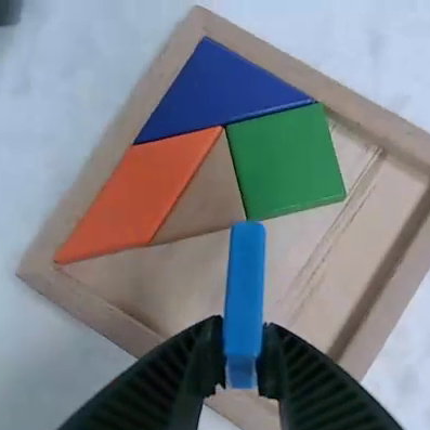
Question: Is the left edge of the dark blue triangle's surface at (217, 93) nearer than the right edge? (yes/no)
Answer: no

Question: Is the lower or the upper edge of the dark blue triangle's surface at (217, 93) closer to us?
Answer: lower

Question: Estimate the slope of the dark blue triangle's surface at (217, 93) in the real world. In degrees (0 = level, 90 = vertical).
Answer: 2°

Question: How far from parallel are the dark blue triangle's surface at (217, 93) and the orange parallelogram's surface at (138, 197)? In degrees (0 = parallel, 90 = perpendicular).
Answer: 2°

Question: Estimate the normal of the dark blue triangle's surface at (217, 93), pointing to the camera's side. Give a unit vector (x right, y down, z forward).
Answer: [-0.16, -0.23, -0.96]

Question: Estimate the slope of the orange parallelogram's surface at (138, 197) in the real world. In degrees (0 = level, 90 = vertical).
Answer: 1°

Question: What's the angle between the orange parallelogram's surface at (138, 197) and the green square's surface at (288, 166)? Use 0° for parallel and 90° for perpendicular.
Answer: 1°

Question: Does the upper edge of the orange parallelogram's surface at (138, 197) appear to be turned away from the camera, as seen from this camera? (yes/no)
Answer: yes

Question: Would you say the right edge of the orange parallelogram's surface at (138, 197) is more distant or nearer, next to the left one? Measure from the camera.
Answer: nearer

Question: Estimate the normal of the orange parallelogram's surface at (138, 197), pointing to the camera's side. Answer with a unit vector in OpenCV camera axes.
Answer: [-0.14, -0.20, -0.97]

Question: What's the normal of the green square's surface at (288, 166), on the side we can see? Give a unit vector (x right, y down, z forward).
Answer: [-0.14, -0.19, -0.97]

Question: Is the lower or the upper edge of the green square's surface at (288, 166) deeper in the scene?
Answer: upper

